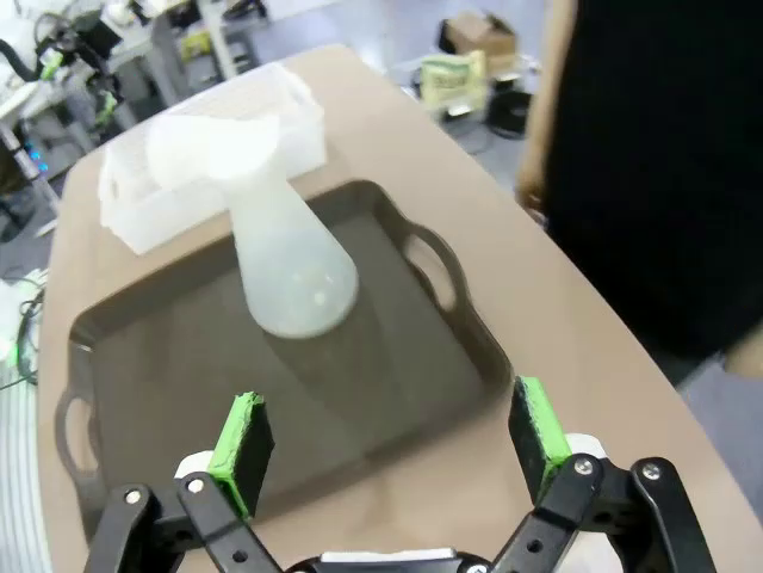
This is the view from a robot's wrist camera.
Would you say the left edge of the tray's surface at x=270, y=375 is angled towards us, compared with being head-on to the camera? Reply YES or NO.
NO
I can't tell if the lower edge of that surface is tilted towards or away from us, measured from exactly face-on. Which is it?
towards us
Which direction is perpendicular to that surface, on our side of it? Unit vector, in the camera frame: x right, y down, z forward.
x=-0.14, y=-0.57, z=-0.81
